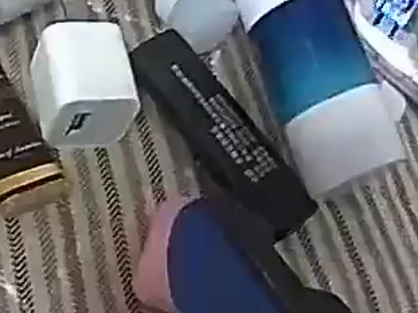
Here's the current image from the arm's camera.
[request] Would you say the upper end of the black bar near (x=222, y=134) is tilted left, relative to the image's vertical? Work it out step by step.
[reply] Ends: upper (x=144, y=40); lower (x=298, y=231)
Result: Yes.
